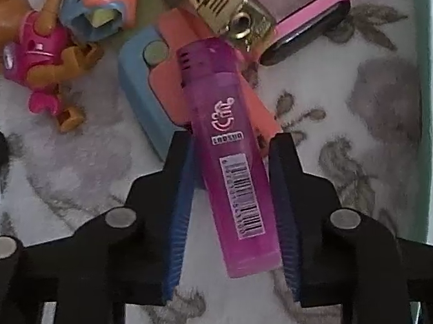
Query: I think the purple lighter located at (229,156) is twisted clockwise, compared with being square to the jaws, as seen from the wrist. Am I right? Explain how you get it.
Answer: Ends: upper (199,40); lower (261,271)
Axis, lower to upper (right, down, forward): [-0.24, -0.95, 0.18]
Fingers: [0.02, -0.54, 0.84]
Result: No
